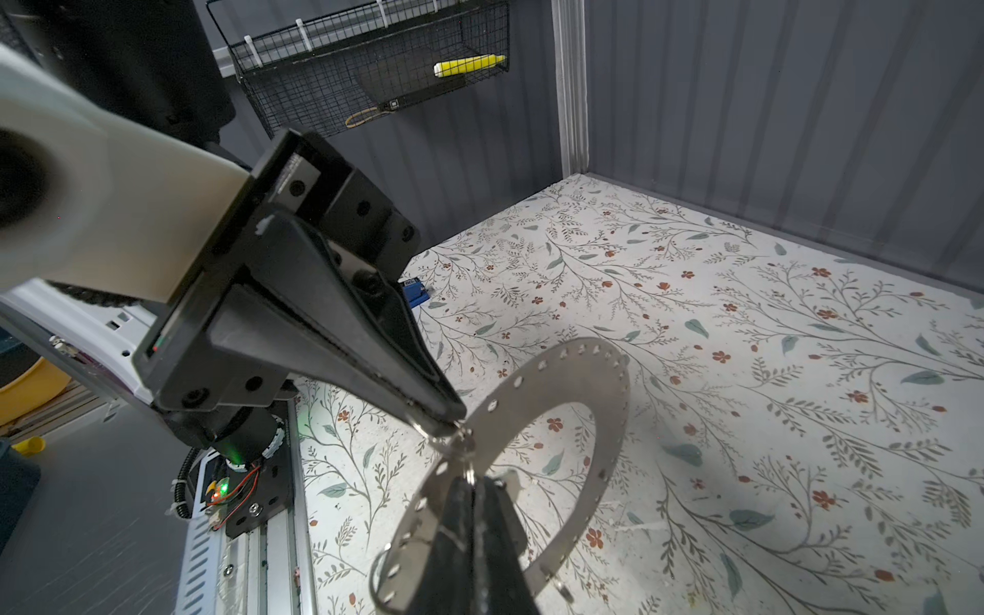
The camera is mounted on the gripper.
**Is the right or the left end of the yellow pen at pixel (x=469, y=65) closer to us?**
The left end

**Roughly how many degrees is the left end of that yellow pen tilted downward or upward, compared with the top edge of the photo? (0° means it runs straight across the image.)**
10° downward

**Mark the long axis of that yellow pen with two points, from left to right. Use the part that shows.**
(x=434, y=71) and (x=505, y=58)

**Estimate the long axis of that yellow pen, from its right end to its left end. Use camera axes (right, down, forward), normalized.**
x=-0.85, y=0.37, z=-0.37

